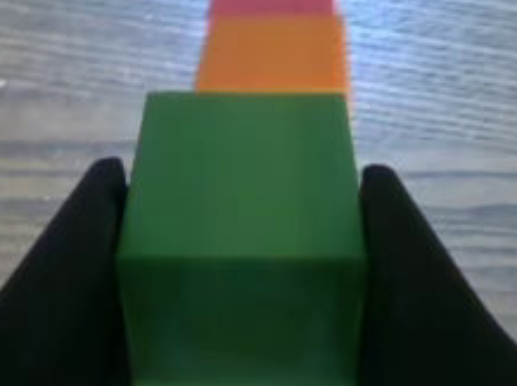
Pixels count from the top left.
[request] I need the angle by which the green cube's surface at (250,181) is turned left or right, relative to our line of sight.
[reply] Left by 1 deg
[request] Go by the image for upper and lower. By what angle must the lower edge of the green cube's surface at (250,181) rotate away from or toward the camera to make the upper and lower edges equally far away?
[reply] Turn it away from the camera by 38 deg
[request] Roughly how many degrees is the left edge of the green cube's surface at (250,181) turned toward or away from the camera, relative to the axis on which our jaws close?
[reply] Away from the camera by 2 deg
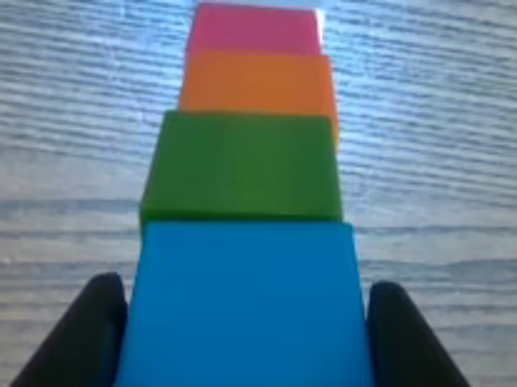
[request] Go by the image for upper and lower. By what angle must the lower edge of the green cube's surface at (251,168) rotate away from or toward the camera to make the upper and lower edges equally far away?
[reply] Turn it away from the camera by 50 deg
